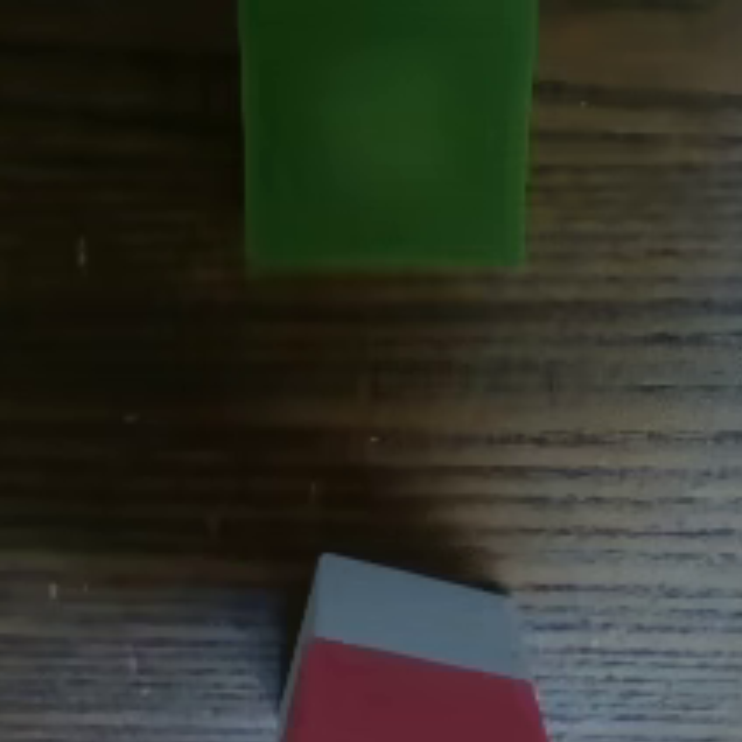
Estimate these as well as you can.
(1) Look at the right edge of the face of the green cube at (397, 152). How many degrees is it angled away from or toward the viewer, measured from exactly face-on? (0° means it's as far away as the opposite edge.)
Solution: away from the viewer by 3 degrees
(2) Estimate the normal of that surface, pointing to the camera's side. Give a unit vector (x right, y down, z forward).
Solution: (0.03, 0.19, -0.98)
